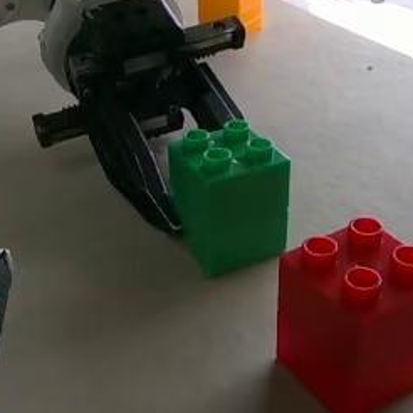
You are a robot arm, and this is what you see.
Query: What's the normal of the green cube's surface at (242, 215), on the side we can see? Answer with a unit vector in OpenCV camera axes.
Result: x=0.41, y=0.46, z=-0.79
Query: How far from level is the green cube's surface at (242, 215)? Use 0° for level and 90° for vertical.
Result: 88°.
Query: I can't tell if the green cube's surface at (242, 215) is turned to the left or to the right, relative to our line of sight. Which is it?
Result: To the right.
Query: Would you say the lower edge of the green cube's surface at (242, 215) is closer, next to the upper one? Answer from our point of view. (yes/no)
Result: No.
